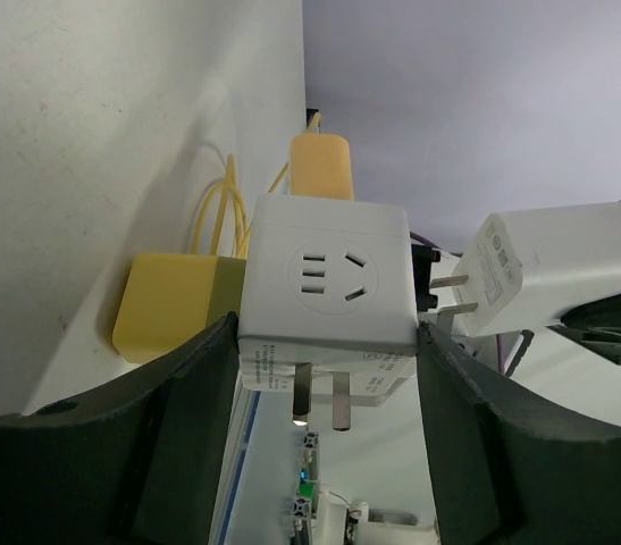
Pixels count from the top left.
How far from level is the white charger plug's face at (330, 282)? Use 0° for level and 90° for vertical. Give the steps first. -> Normal (right, down, forward): x=0.08, y=-0.51, z=-0.86
Up: x=0.99, y=0.08, z=-0.13
Result: 82°
